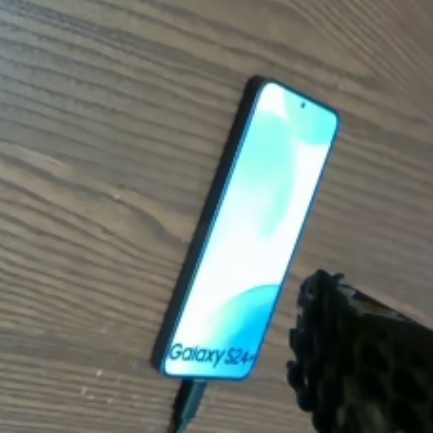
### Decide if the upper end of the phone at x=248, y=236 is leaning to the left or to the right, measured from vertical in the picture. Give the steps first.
Ends: upper x=296, y=88; lower x=197, y=390
Result: right

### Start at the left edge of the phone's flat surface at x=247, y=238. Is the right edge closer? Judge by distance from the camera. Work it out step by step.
Normal (right, down, forward): x=0.72, y=0.32, z=-0.62
Result: no

